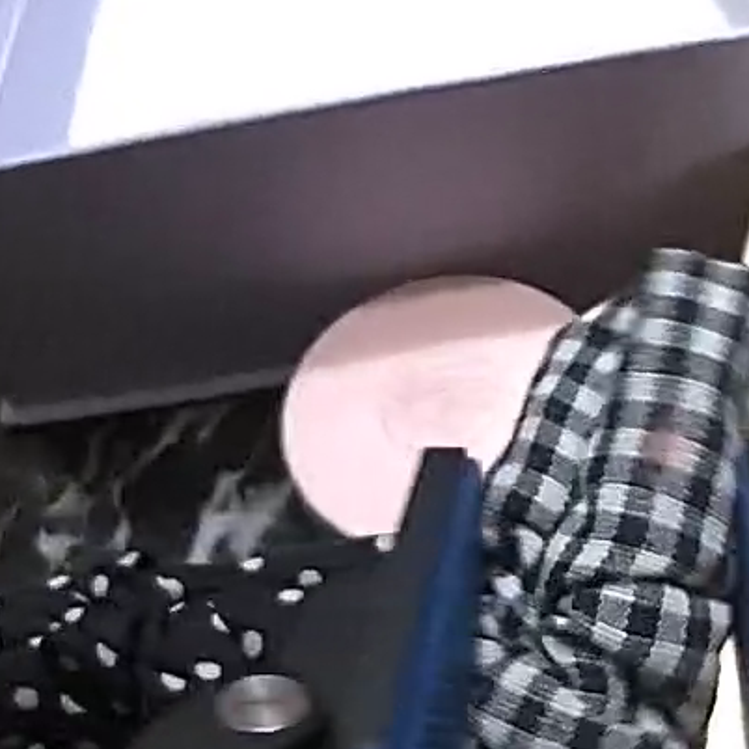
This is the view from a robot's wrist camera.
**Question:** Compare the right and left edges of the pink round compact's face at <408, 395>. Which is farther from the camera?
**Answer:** left

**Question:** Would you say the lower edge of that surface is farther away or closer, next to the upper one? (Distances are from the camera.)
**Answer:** closer

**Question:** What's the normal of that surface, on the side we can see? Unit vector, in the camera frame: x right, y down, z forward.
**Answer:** x=-0.23, y=-0.57, z=-0.79

